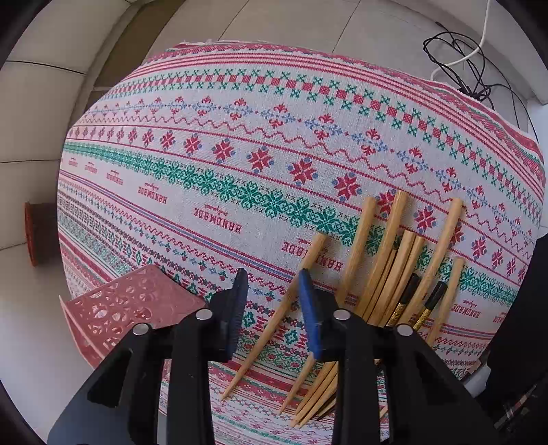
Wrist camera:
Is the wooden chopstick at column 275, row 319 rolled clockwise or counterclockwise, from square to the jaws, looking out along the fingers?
Clockwise.
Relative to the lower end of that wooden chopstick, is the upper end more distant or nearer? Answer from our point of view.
Nearer.
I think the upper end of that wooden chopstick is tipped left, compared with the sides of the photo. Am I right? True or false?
False.
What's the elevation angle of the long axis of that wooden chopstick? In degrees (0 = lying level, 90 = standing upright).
0 deg.
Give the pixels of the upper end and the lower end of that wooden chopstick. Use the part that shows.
column 322, row 232 and column 222, row 400
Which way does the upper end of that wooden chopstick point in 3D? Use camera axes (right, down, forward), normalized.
[0.39, -0.89, -0.24]
